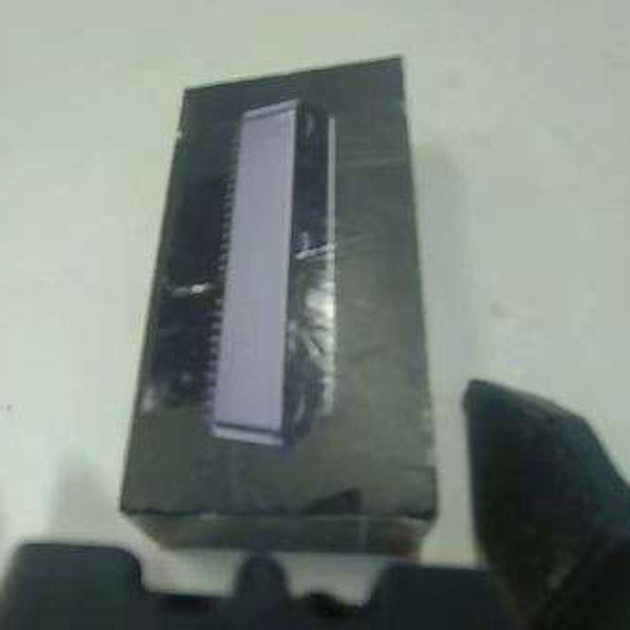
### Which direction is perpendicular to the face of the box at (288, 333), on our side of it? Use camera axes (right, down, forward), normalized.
x=-0.06, y=-0.57, z=-0.82

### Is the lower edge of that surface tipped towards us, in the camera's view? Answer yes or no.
yes

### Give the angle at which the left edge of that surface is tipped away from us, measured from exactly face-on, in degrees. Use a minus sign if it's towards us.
7

